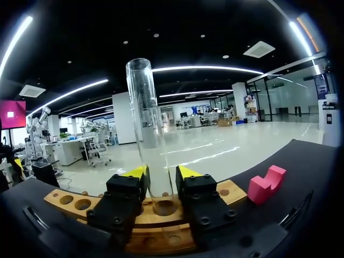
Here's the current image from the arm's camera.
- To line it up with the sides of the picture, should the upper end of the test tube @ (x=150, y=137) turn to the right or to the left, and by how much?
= turn it 11° right
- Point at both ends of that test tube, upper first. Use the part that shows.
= (x=137, y=58) and (x=169, y=214)
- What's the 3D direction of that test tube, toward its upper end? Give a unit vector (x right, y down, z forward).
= x=-0.20, y=-0.98, z=0.02
